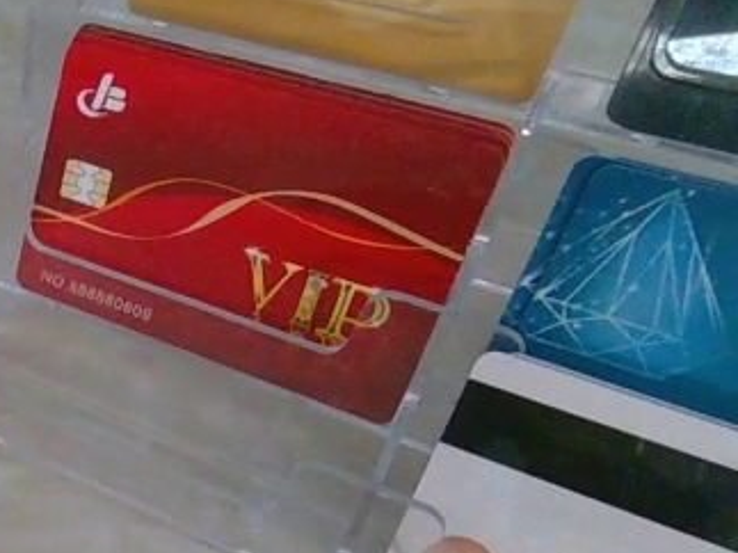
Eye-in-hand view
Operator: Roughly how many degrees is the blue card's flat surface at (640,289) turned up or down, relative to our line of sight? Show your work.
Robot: Normal (right, down, forward): [-0.21, 0.03, -0.98]
Result: Down by 3 deg
